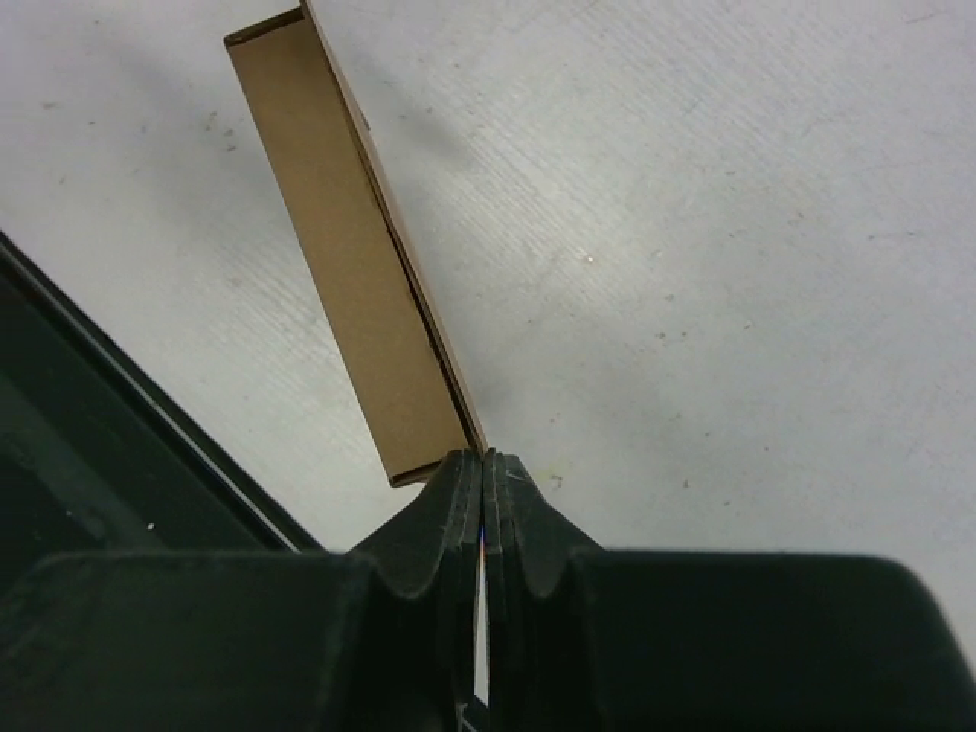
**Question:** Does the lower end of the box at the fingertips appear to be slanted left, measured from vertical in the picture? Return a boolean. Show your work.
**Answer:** Ends: lower (441, 470); upper (268, 17)
Result: false

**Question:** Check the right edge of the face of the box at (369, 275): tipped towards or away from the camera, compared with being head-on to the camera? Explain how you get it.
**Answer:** Normal (right, down, forward): (-0.08, 0.04, -1.00)
Result: towards

